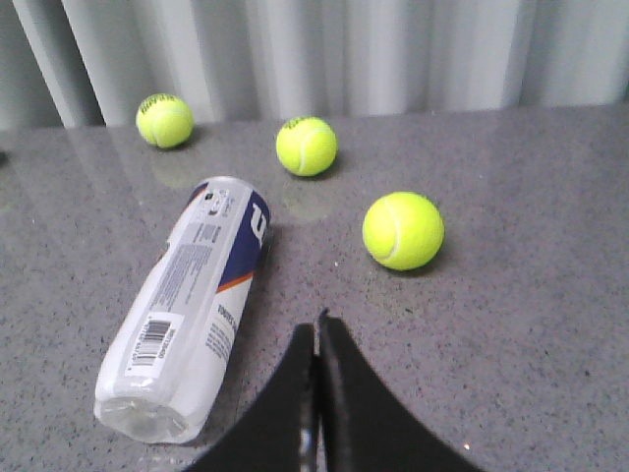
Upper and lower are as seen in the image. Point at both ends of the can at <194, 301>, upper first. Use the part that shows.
<241, 180> and <139, 439>
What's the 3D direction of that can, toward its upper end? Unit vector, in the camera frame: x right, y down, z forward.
(0.11, -0.66, 0.74)
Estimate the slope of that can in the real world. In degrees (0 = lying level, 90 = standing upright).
2 degrees.
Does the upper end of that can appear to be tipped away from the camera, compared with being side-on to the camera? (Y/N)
Y
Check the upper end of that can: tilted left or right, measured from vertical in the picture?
Right.
